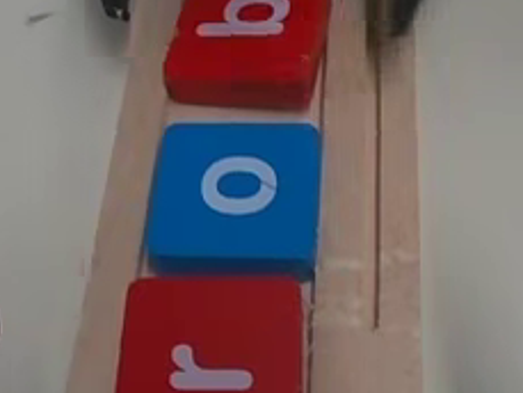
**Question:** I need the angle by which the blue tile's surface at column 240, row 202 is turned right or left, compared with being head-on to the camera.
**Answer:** 5° left.

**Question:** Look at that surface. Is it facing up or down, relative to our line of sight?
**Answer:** Up.

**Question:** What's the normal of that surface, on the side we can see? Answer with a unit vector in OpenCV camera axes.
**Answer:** [-0.06, -0.57, -0.82]

